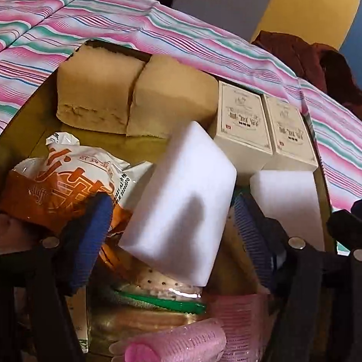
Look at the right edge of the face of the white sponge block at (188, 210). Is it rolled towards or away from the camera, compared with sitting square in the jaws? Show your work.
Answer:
Normal (right, down, forward): [0.67, -0.16, -0.73]
Line between the fingertips: [1.00, 0.00, 0.05]
Result: Away from the camera.
